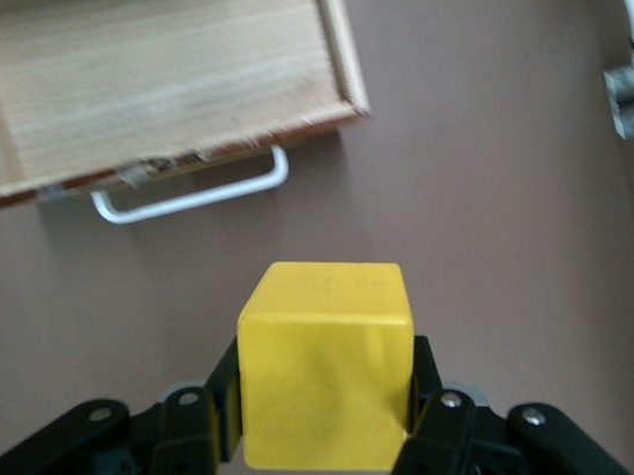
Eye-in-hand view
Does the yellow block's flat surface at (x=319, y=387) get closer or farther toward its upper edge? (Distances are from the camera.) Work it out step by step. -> Normal (right, down, forward): [-0.11, 0.24, -0.96]
Result: Closer.
